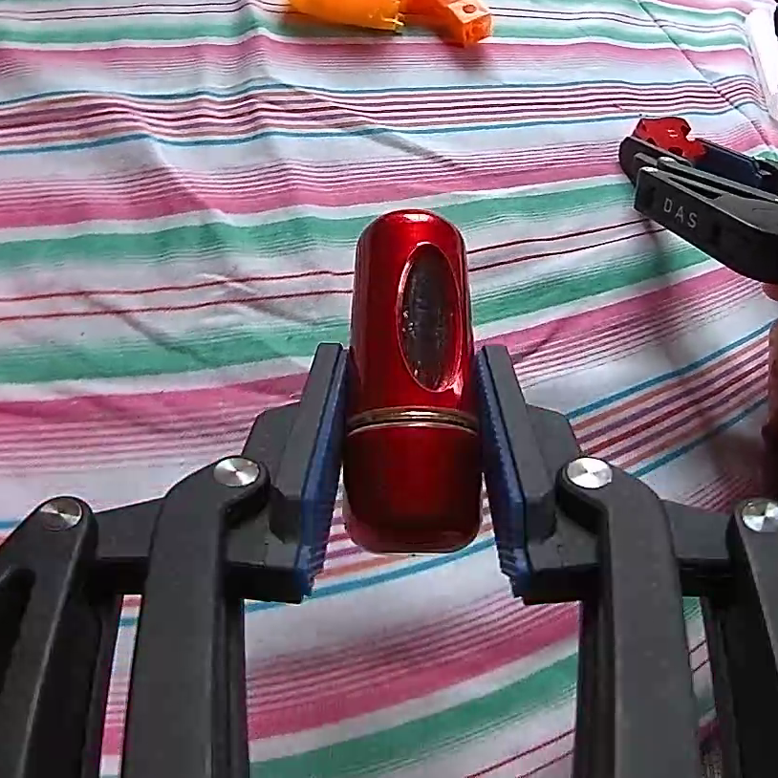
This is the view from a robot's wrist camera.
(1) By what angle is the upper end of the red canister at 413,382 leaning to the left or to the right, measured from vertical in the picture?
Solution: 0 deg.
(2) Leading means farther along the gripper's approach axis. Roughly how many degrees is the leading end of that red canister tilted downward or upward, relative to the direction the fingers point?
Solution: 39 deg up.
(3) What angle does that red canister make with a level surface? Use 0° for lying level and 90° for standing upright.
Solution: 6 deg.
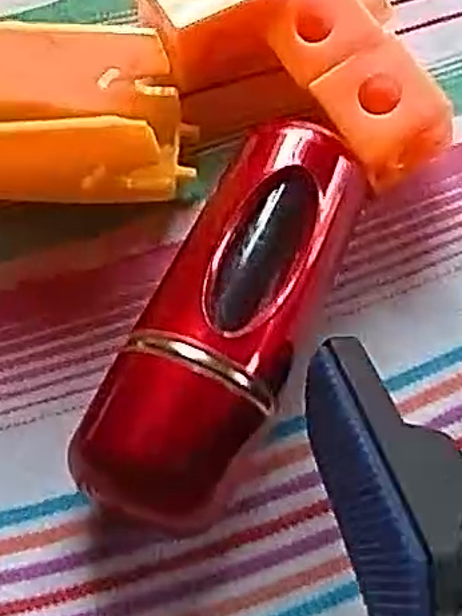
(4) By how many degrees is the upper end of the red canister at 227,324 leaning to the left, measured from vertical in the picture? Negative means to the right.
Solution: -27
